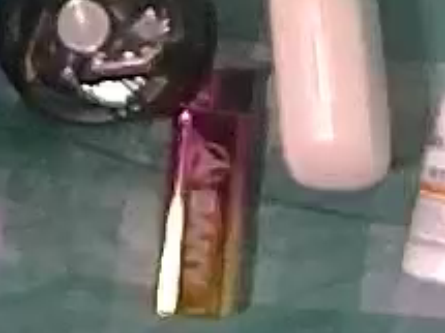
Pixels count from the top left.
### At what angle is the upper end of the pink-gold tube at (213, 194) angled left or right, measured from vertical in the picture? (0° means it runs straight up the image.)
Right by 6 degrees

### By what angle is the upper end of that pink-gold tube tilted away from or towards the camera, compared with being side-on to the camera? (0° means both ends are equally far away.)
Towards by 5 degrees

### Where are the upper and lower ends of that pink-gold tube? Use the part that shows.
(225, 69) and (200, 318)

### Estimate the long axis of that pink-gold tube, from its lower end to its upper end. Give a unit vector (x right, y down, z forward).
(0.09, -0.99, -0.07)

